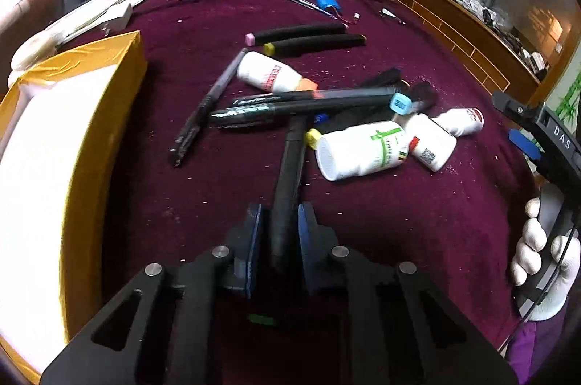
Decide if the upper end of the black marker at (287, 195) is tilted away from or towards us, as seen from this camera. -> Away
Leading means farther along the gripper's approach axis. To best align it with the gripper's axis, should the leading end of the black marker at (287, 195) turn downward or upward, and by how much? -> Turn it 40° down
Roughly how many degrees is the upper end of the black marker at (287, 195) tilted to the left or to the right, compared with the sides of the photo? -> 7° right
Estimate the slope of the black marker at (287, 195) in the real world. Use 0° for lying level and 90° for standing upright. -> 1°
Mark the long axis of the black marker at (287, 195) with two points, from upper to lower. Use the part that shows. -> (297, 115) and (276, 274)
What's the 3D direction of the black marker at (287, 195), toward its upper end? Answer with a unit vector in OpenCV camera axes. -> [0.11, -0.90, 0.42]
